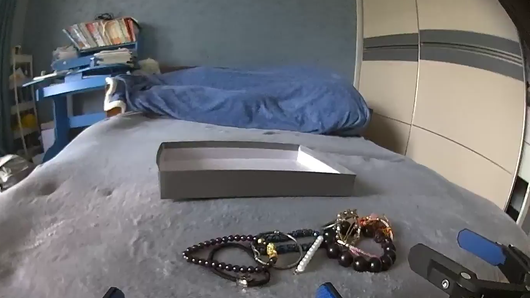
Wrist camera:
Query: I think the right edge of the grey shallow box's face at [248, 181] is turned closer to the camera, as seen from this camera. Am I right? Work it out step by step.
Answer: Normal (right, down, forward): [0.36, 0.28, -0.89]
Result: No.
